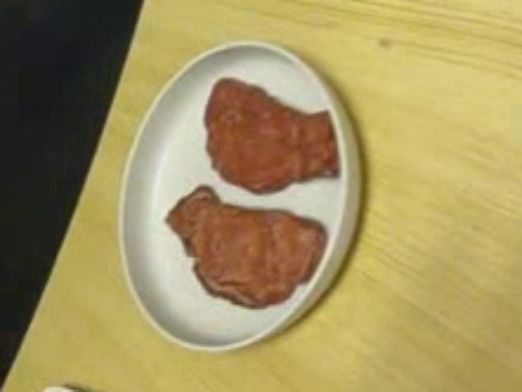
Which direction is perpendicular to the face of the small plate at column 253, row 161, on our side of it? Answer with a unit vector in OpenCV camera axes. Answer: [-0.67, -0.11, -0.74]
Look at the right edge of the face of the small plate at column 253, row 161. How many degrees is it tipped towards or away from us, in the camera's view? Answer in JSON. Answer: {"direction": "towards", "degrees": 43}
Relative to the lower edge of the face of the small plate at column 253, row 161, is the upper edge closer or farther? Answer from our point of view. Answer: Farther
